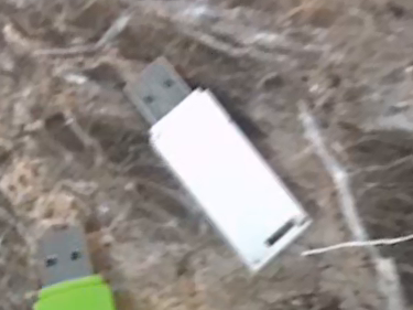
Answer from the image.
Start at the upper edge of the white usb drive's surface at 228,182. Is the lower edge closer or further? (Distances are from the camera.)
Closer
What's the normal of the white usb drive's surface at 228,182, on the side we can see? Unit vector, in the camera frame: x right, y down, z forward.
x=0.00, y=-0.30, z=-0.95
